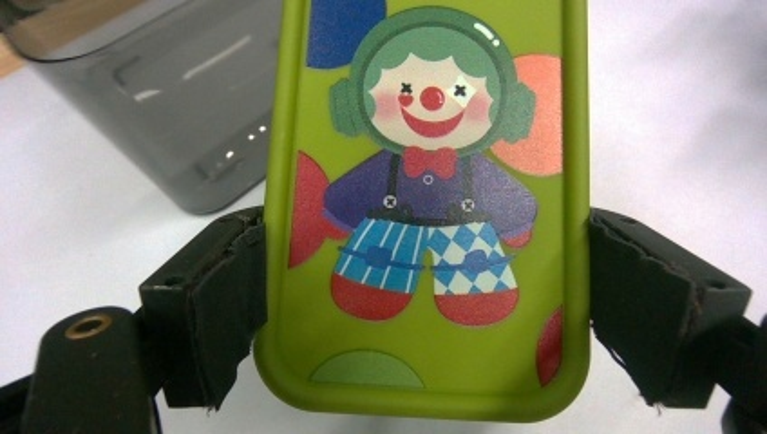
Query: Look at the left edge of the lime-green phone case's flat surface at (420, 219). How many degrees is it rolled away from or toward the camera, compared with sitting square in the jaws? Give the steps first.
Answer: Normal (right, down, forward): (-0.07, -0.10, -0.99)
Line between the fingertips: (1.00, 0.01, 0.00)
Result: 4 deg away from the camera.
